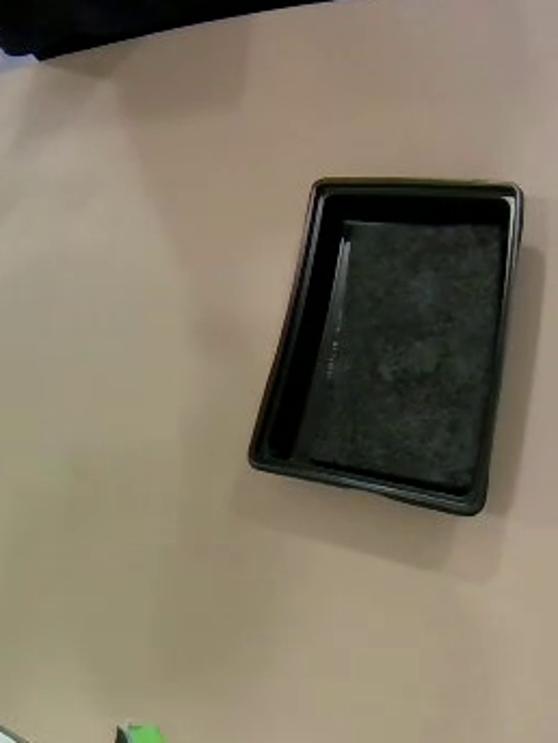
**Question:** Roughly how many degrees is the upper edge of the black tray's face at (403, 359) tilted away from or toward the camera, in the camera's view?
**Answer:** Away by 27 degrees.

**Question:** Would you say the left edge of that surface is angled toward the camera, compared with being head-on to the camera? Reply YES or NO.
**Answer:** NO

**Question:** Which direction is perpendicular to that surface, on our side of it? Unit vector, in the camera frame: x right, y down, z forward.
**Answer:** x=-0.39, y=-0.43, z=-0.82

